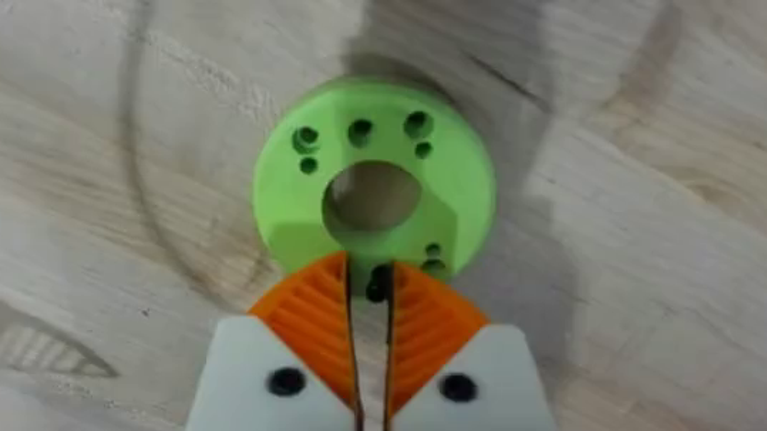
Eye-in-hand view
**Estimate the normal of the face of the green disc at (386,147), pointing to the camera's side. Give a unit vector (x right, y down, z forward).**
(0.02, 0.43, -0.90)

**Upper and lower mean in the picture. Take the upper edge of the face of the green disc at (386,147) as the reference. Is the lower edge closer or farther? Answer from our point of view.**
farther

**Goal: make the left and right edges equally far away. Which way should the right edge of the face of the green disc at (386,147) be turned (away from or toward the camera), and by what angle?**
turn it toward the camera by 2 degrees

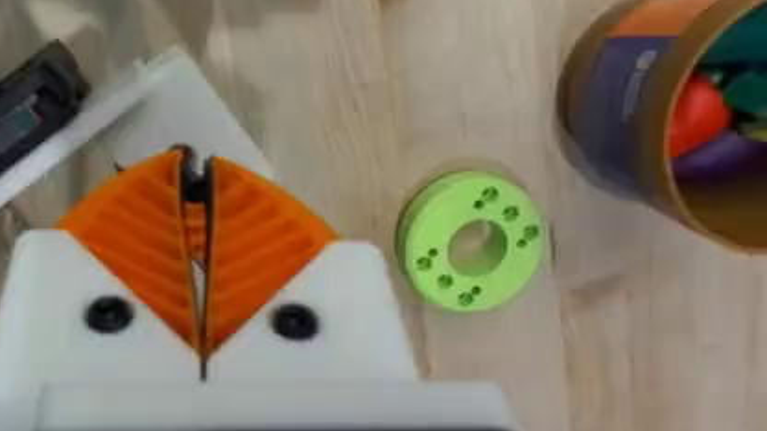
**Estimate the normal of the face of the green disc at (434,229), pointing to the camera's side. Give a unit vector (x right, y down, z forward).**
(0.34, 0.33, -0.88)

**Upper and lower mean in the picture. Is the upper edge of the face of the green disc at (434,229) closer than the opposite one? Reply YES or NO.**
YES

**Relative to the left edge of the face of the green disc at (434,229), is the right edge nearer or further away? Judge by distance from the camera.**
further away

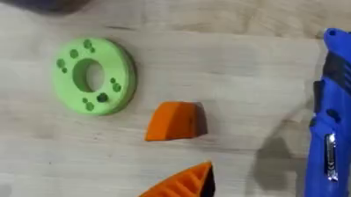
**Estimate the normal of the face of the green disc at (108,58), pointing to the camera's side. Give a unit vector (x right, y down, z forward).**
(-0.37, -0.08, -0.93)

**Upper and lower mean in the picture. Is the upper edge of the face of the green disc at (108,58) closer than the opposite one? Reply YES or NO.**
NO

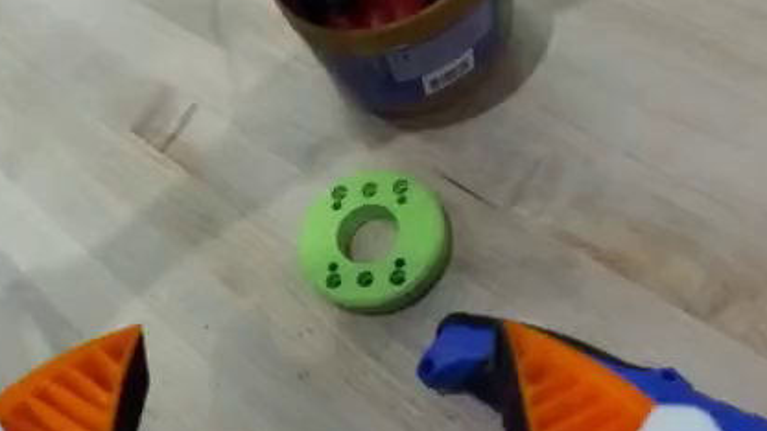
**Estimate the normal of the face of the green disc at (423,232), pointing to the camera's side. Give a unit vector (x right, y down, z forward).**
(-0.25, -0.43, -0.87)

